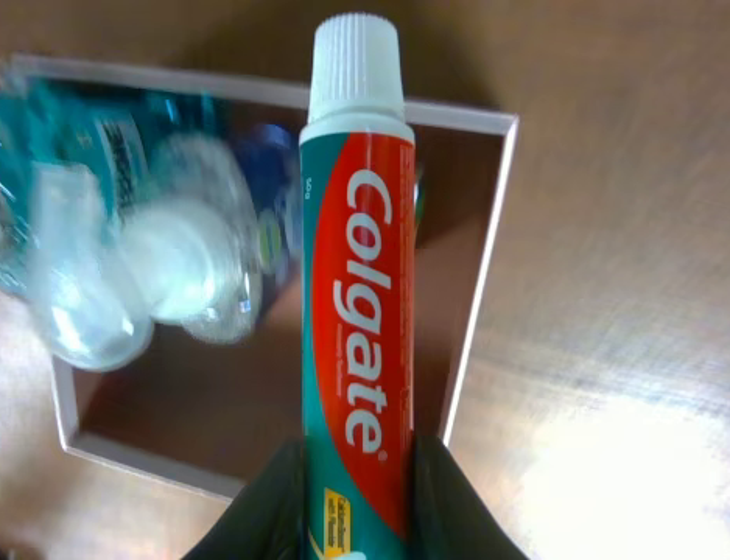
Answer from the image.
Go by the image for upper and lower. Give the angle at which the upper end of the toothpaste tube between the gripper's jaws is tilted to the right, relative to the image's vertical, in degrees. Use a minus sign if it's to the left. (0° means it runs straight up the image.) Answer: -1
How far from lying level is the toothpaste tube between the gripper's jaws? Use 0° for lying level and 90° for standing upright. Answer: 23 degrees
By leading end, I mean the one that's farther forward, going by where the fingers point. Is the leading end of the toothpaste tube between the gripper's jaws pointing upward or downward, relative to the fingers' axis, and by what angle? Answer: 61 degrees up
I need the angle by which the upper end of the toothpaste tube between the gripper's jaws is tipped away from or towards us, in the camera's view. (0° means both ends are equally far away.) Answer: 5 degrees away
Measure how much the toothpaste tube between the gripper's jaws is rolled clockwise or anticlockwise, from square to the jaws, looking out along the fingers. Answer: 1 degree anticlockwise
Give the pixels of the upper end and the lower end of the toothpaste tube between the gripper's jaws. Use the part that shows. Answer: (x=354, y=14) and (x=361, y=559)
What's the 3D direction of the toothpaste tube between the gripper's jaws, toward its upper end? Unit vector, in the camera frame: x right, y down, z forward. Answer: x=-0.01, y=-1.00, z=0.08
